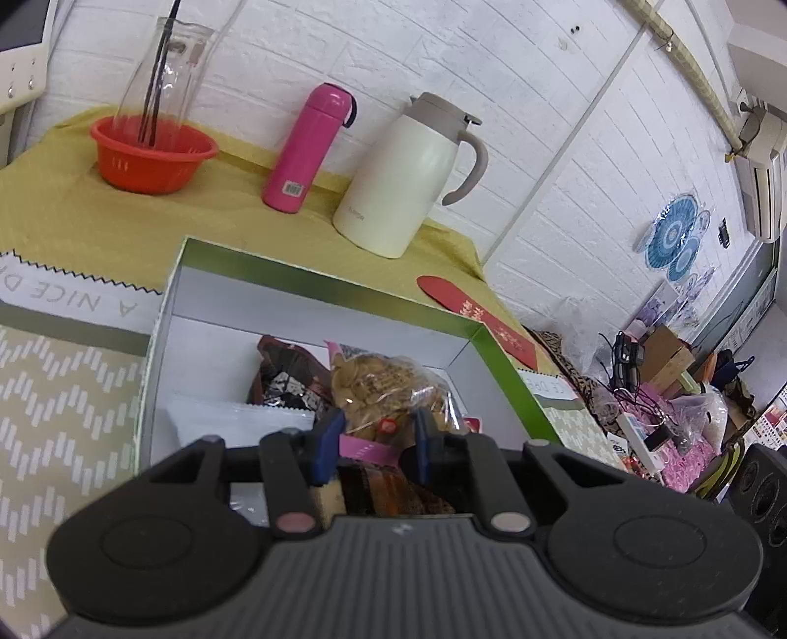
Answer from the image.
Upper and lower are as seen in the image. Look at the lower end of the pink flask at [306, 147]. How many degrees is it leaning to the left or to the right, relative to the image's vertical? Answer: left by 28 degrees
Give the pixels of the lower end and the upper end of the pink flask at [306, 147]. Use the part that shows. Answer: [276, 209] and [340, 87]
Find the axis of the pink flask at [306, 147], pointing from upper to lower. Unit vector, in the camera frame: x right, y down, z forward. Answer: [-0.48, 0.80, 0.36]
